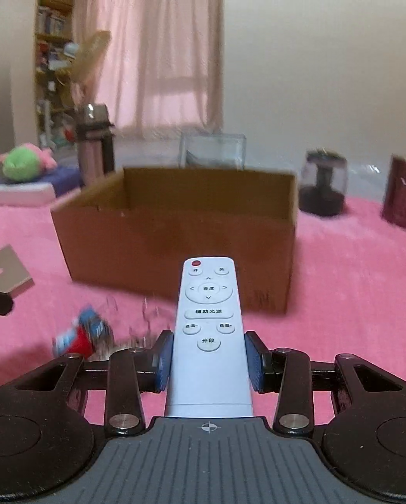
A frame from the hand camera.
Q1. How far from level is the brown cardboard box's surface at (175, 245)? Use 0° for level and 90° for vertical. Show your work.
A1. Normal (right, down, forward): (-0.28, 0.50, -0.82)
Up: (-0.01, -0.87, -0.50)
Result: 89°

